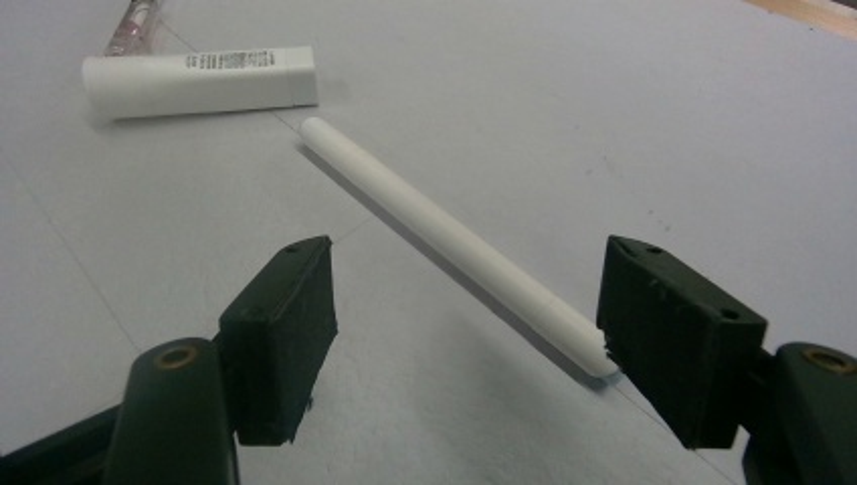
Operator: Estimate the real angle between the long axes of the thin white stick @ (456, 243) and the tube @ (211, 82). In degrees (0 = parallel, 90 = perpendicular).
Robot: 59°
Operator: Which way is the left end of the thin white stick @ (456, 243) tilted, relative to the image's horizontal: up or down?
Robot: Up
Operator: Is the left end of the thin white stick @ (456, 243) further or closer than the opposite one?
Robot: Further
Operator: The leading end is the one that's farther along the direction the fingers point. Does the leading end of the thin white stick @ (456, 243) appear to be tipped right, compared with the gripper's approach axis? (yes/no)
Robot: No
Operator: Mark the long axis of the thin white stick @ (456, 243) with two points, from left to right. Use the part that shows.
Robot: (302, 123) and (617, 368)
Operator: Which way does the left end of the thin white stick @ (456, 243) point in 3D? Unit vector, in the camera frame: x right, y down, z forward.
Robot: (-0.72, -0.58, 0.38)
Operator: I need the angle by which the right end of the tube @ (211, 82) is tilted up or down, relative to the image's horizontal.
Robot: 5° up
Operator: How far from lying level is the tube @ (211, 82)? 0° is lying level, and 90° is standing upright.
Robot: 1°
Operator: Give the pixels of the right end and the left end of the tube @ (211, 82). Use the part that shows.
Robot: (316, 73) and (86, 92)
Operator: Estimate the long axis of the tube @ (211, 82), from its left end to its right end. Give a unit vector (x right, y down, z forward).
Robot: (0.96, -0.16, 0.21)
